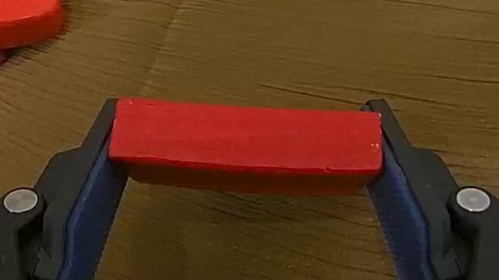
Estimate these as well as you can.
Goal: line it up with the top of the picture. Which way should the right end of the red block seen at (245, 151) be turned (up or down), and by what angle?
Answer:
turn it 4 degrees up
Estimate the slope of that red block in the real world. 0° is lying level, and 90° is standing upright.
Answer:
17 degrees
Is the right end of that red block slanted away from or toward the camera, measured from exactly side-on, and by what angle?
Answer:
2 degrees toward
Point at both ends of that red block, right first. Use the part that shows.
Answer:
(382, 157) and (109, 136)
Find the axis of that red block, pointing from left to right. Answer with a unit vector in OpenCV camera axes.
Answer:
x=1.00, y=0.08, z=-0.03
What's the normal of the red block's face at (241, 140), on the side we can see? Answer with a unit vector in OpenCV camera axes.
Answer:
x=0.00, y=-0.39, z=-0.92
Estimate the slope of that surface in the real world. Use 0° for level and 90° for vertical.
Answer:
17 degrees
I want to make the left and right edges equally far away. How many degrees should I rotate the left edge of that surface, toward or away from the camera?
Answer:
turn it 1 degree toward the camera
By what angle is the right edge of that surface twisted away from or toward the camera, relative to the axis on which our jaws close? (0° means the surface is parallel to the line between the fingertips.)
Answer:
0 degrees
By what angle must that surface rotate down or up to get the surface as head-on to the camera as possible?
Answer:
turn it 23 degrees down
